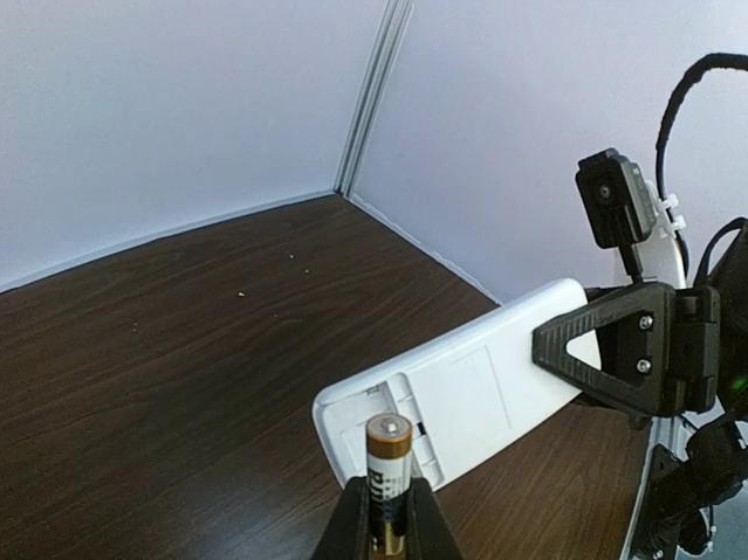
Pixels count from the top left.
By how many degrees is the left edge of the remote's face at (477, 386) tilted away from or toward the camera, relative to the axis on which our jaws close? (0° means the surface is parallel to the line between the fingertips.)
toward the camera by 20 degrees
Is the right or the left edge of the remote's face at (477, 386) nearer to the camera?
the left edge
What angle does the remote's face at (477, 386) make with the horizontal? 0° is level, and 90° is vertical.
45 degrees
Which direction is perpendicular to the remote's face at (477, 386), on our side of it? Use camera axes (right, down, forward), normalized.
(0.32, -0.11, -0.94)
